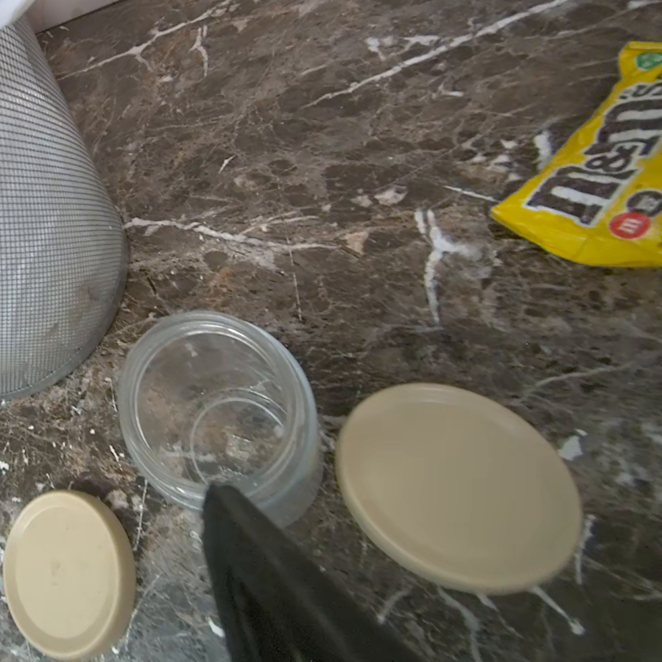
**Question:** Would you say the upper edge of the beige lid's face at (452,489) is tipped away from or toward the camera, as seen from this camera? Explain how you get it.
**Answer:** Normal (right, down, forward): (-0.04, -0.35, -0.93)
Result: away

